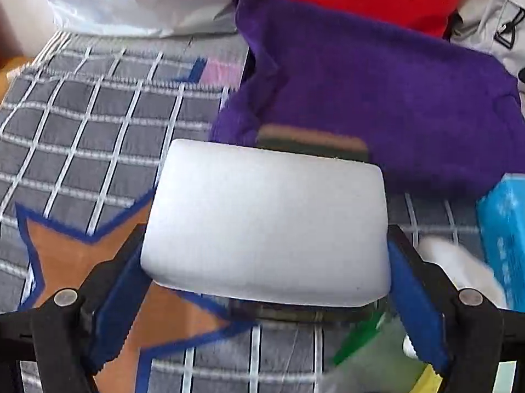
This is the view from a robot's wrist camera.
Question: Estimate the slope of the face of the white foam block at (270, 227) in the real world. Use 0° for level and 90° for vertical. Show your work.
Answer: Normal (right, down, forward): [0.09, -0.38, -0.92]
Up: [0.12, -0.43, -0.89]
Result: 4 deg

